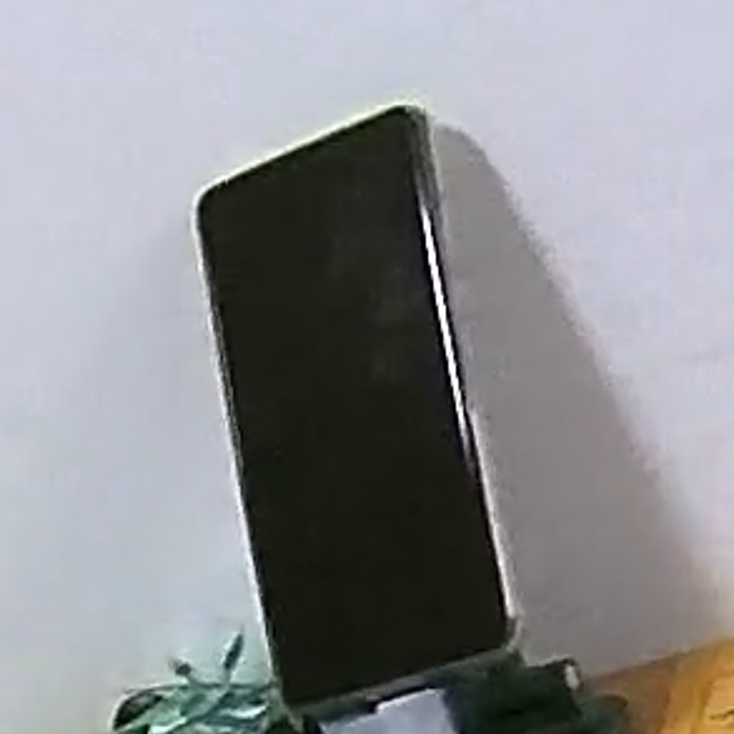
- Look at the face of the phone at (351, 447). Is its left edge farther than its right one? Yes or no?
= Yes.
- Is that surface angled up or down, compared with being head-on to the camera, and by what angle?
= Up by 6 degrees.
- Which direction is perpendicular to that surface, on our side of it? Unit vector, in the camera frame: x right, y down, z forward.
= (-0.50, -0.12, -0.86)
